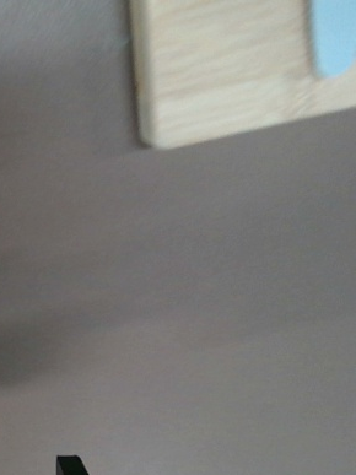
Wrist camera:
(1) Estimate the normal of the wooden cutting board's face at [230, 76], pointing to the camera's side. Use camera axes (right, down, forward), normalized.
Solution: (0.35, 0.35, -0.87)
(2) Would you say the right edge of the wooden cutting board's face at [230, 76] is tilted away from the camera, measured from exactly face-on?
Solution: yes
